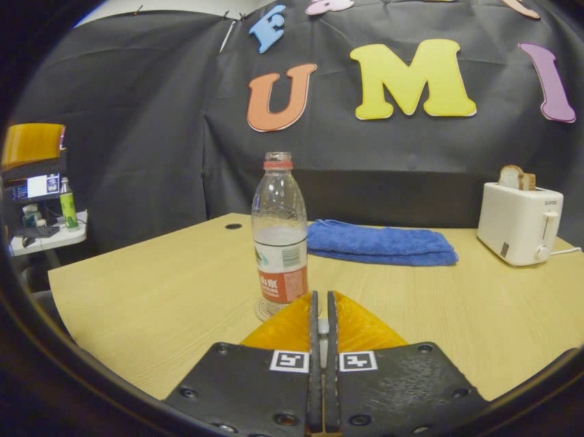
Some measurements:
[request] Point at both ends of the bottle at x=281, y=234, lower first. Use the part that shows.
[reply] x=290, y=315 and x=277, y=152
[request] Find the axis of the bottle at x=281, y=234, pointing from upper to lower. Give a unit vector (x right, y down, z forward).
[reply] (0.04, 0.99, 0.16)
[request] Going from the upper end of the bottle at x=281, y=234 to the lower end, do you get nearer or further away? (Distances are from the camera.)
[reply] Further away
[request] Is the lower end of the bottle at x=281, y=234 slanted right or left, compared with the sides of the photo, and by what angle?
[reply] 4° right
